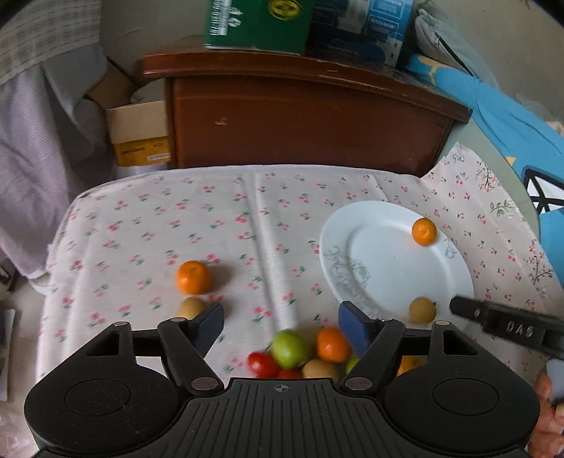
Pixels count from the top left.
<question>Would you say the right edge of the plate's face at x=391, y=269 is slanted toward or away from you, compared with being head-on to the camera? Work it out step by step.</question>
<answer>Normal (right, down, forward): [0.16, -0.69, -0.71]
Result: away</answer>
